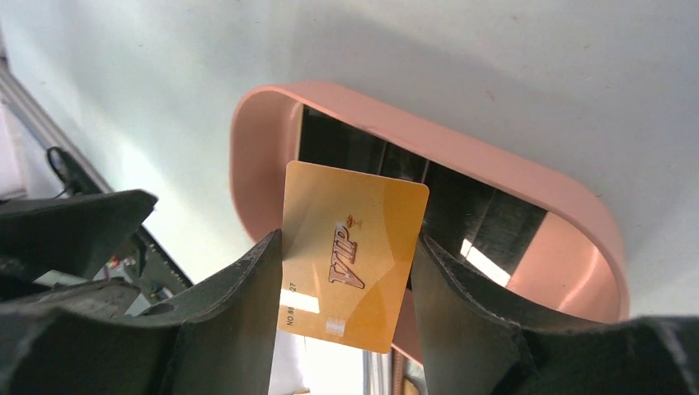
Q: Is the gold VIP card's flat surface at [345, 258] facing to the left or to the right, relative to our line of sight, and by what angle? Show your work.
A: Normal (right, down, forward): [-0.06, 0.31, -0.95]
Result: 5° left
